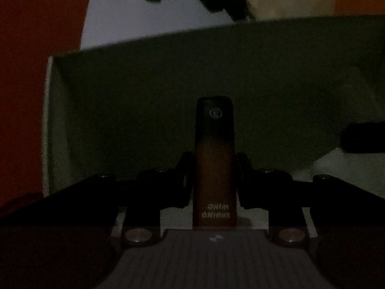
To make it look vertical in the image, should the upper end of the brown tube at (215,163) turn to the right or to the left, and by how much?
0°

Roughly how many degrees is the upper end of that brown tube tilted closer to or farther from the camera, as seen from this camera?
farther from the camera by 24°

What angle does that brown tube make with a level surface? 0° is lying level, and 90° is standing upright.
7°

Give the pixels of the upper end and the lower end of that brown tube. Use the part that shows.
(215,96) and (215,229)

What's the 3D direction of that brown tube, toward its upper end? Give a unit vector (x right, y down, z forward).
[0.04, -0.89, 0.45]

